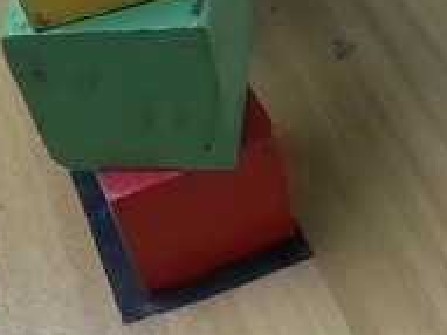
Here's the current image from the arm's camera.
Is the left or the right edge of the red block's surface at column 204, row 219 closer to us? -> left
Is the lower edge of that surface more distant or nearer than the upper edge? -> more distant
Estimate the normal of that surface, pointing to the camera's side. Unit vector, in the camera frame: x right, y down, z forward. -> [0.35, 0.63, -0.70]
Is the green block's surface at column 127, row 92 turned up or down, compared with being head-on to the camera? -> down
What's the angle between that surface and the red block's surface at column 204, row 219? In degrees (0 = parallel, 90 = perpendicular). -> 25 deg
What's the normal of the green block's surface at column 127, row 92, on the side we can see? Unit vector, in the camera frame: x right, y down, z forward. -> [-0.05, 0.77, -0.63]
